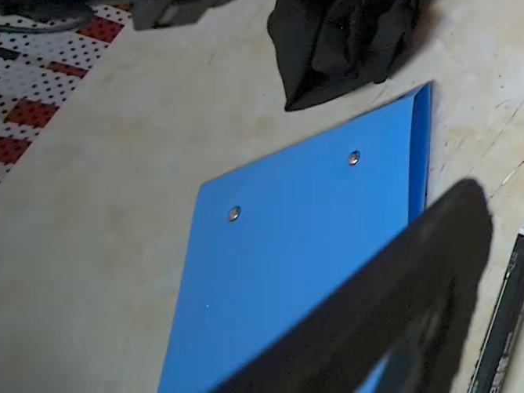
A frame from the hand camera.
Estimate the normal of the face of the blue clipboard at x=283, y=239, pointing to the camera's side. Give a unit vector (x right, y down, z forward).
x=-0.79, y=-0.21, z=-0.58

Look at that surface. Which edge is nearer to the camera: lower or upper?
Lower.

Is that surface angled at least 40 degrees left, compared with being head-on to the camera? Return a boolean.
True

